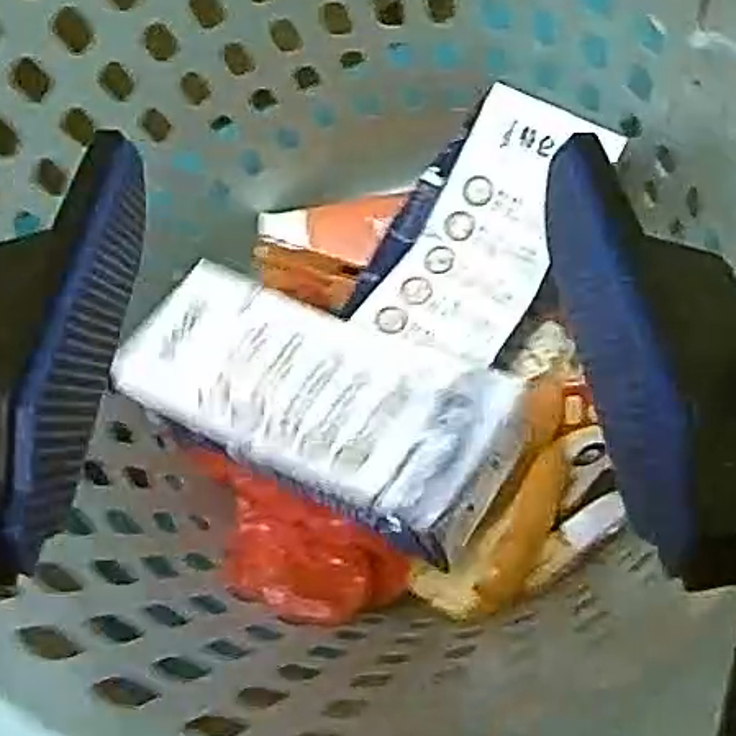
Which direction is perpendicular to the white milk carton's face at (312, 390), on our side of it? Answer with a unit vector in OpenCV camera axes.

[-0.46, -0.08, -0.89]

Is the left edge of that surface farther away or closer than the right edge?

farther away

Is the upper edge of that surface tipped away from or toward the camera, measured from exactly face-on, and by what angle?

4° away

